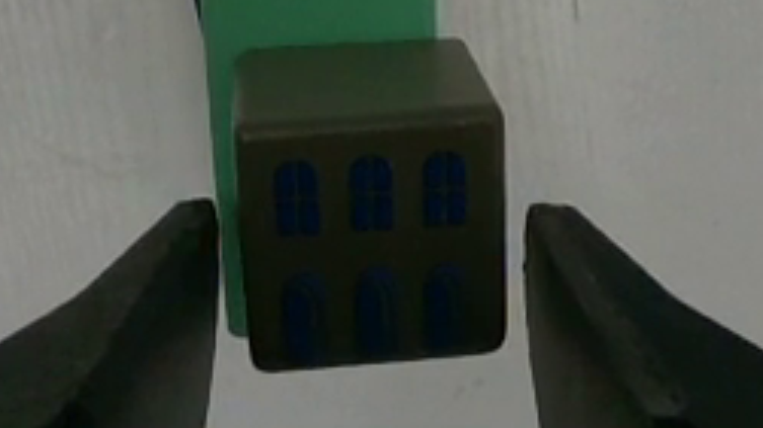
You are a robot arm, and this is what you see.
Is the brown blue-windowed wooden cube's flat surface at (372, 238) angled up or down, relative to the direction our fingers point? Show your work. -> Normal (right, down, forward): x=0.07, y=0.38, z=-0.92
Fingers: x=0.01, y=-0.85, z=0.53
Result: Up
